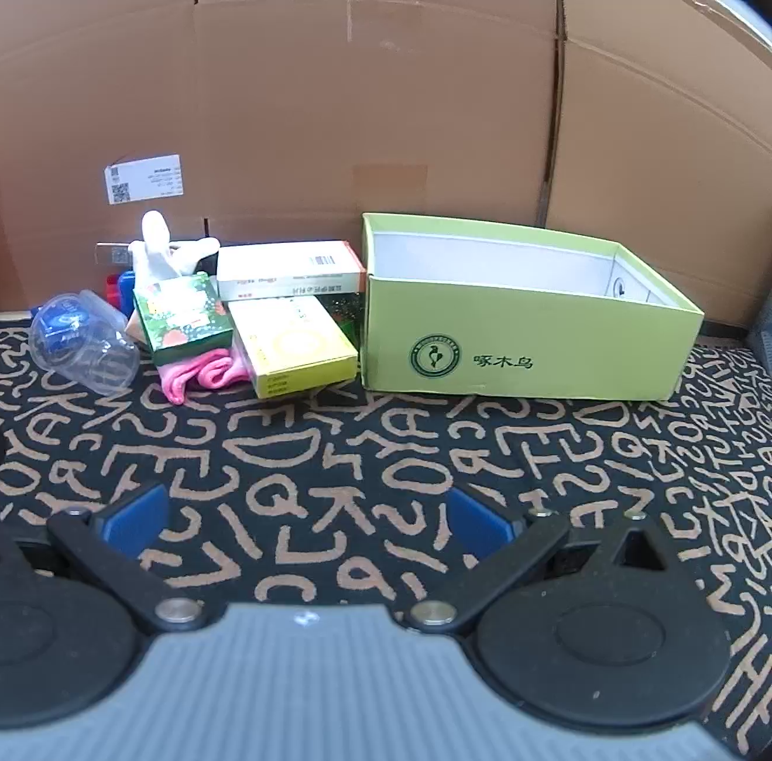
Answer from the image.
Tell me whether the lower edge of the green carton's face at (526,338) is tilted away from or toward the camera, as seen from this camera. Away
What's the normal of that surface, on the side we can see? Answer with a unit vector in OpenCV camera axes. (0.06, 0.58, -0.81)
